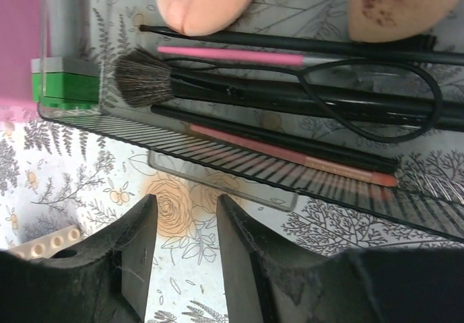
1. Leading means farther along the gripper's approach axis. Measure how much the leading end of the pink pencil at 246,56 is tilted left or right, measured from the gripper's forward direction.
61 degrees left
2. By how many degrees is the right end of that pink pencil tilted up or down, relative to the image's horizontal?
4 degrees down
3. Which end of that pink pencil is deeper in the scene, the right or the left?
left
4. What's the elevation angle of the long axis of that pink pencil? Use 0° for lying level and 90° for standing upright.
0 degrees
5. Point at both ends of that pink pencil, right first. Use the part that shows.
342,63 and 157,49
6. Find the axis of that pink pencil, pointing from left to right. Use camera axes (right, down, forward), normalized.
[0.92, 0.23, -0.32]
